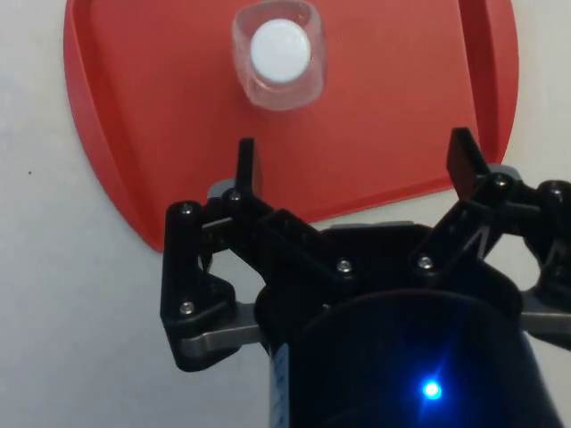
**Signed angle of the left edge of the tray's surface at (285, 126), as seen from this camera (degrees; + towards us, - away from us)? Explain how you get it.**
Normal (right, down, forward): x=0.01, y=0.25, z=-0.97
Result: 0

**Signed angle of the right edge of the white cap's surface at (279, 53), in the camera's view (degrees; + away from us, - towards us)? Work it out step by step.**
Normal (right, down, forward): x=0.01, y=0.38, z=-0.93
Result: 0

